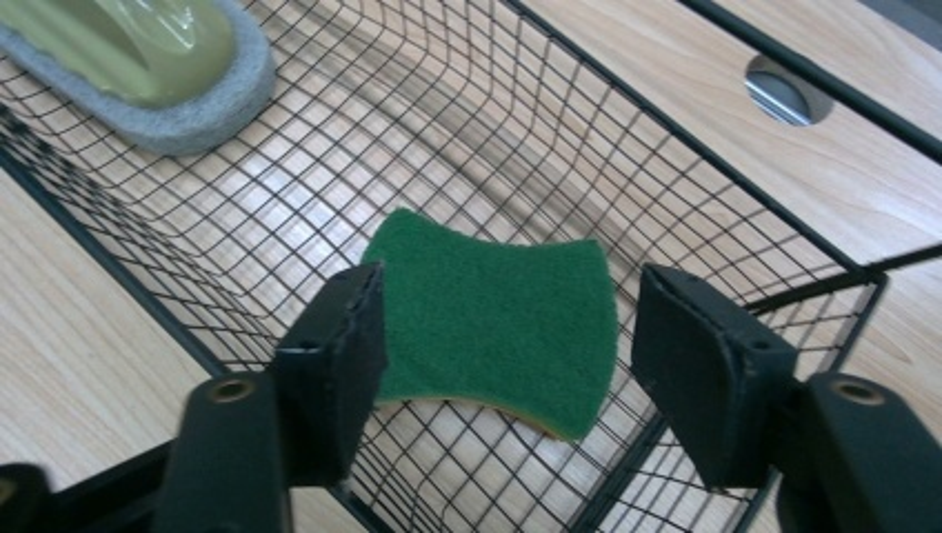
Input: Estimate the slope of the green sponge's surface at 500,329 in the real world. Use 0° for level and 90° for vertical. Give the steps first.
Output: Normal (right, down, forward): x=0.03, y=-0.28, z=-0.96
Up: x=0.08, y=-0.31, z=-0.95
Result: 3 degrees
